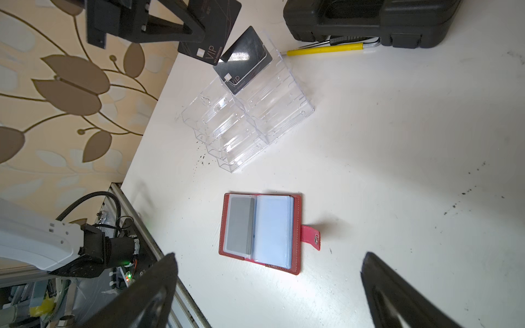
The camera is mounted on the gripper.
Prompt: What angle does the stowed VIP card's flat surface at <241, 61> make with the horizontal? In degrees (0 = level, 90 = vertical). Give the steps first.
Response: Normal (right, down, forward): [-0.16, 0.36, -0.92]
Up: [-0.53, -0.23, -0.82]
Result: 41 deg

